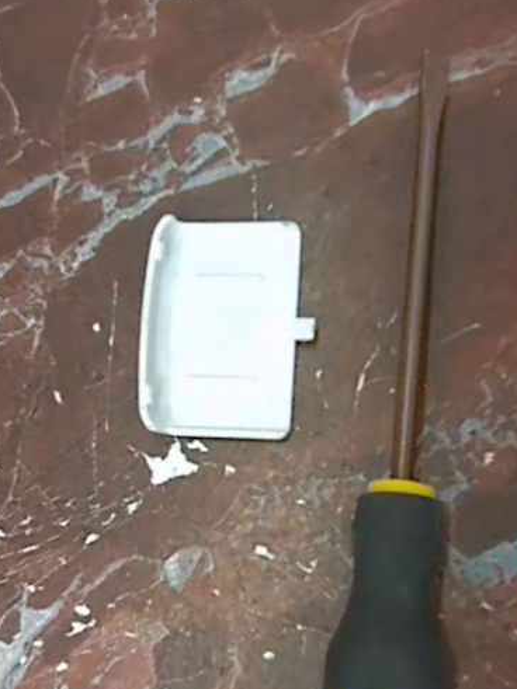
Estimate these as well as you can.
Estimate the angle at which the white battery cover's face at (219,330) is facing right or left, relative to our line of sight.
left by 8 degrees
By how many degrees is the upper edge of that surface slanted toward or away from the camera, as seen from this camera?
away from the camera by 15 degrees
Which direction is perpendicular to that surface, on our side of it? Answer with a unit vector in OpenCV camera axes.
[-0.09, -0.24, -0.97]
